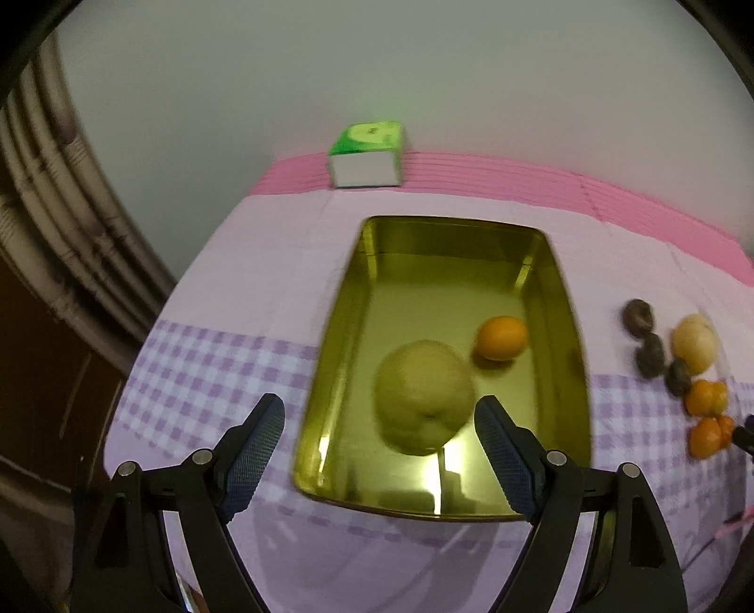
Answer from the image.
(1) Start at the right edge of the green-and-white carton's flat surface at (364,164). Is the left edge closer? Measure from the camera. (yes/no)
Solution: No
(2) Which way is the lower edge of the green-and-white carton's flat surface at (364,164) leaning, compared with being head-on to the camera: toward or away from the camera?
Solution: Away from the camera
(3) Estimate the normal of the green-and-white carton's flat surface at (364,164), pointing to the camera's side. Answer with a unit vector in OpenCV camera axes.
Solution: x=-0.11, y=0.78, z=-0.62
